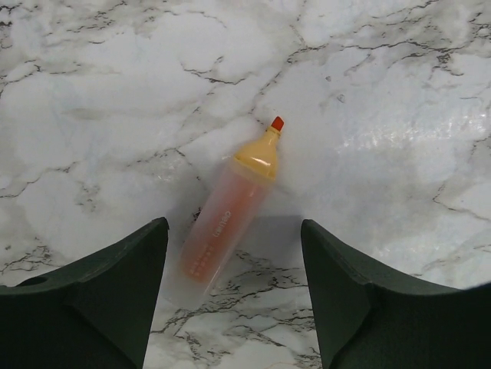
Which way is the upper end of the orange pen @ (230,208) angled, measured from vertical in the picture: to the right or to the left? right
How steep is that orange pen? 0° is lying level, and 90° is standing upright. 0 degrees
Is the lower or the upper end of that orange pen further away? lower
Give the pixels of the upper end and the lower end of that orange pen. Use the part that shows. (280,118) and (177,304)
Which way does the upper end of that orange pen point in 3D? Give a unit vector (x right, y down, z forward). (0.48, -0.86, -0.15)
